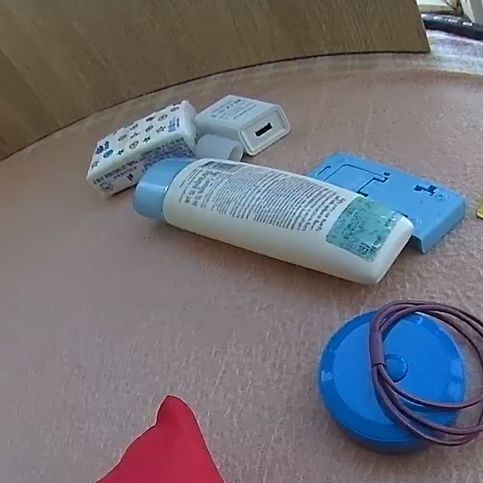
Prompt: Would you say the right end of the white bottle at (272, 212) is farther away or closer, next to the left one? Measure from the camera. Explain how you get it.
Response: Ends: right (403, 259); left (136, 182)
Axis, left to right (right, down, forward): x=0.75, y=0.25, z=-0.61
Result: closer

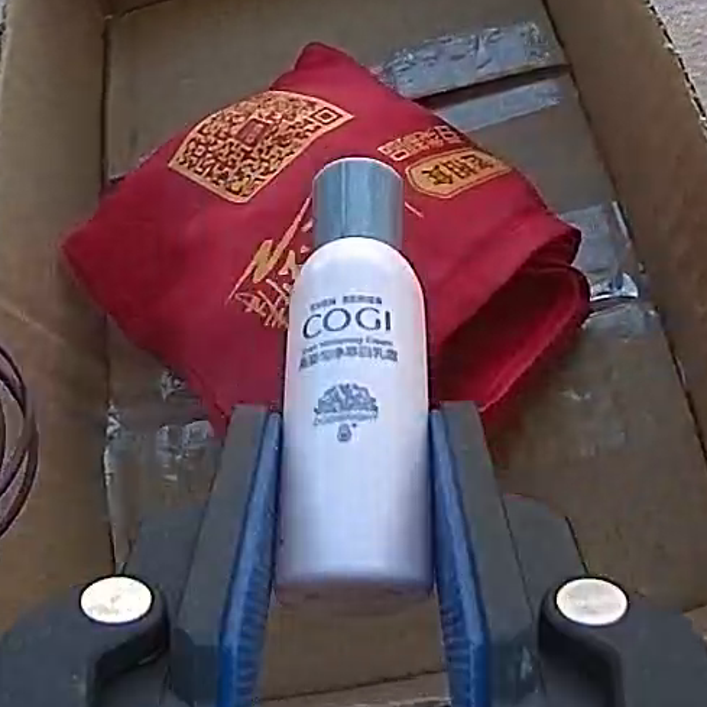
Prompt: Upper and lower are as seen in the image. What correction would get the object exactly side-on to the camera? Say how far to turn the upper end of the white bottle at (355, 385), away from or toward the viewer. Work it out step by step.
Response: Ends: upper (356, 158); lower (354, 610)
Axis, lower to upper (right, down, forward): x=0.00, y=-0.81, z=0.58
Result: turn it toward the viewer by 36°

